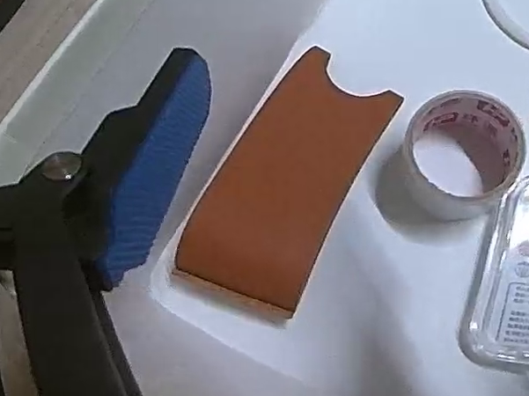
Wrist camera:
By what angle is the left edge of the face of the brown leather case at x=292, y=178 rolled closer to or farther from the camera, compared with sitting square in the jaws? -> 8 degrees closer to the camera
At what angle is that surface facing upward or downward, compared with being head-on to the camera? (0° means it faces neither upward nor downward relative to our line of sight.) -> 22 degrees upward
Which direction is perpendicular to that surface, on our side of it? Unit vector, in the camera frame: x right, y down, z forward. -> x=-0.01, y=-0.34, z=-0.94
